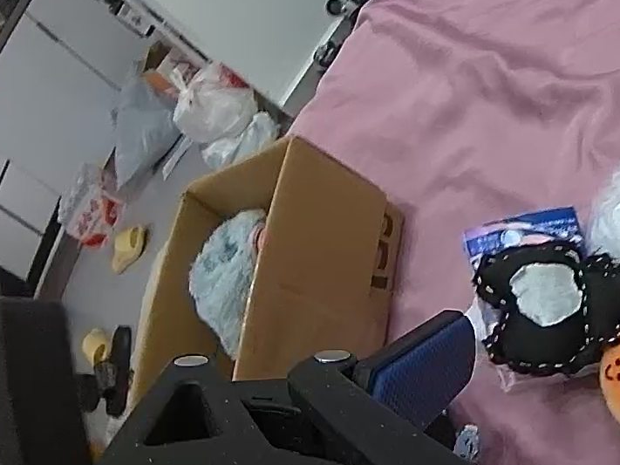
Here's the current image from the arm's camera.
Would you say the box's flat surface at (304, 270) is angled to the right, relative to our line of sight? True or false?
True
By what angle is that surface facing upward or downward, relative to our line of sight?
Up by 12°
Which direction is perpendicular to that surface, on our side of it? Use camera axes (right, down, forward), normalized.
x=0.53, y=-0.21, z=-0.82
